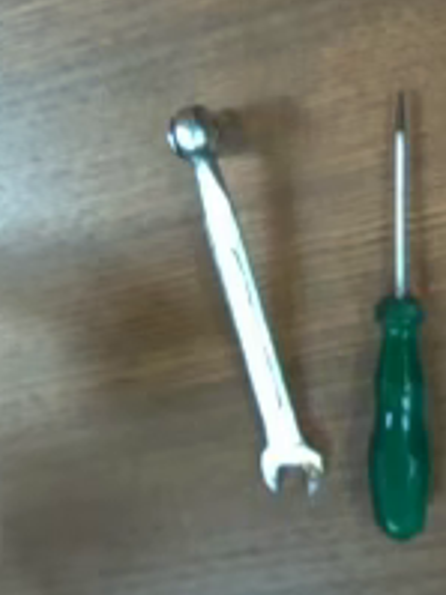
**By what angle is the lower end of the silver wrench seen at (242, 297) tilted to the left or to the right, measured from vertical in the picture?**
right by 16°

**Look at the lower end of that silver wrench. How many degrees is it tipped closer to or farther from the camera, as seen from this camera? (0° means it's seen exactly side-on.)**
farther by 16°

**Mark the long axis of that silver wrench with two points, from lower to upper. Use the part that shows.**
(301, 497) and (187, 108)

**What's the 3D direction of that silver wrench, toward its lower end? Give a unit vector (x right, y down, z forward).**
(0.28, 0.92, 0.26)

